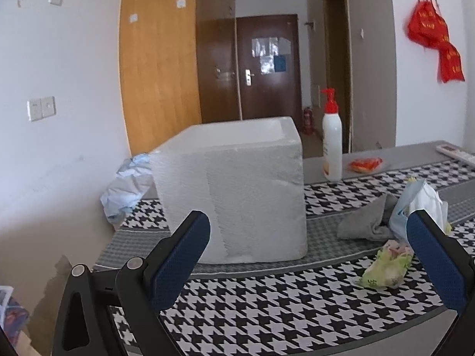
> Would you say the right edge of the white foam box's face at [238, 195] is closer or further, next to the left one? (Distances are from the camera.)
Closer
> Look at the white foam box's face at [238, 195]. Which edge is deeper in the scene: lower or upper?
Lower
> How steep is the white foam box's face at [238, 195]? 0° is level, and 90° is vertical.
90°
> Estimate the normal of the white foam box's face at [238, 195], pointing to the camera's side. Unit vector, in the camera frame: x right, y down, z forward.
x=-0.13, y=0.40, z=-0.91
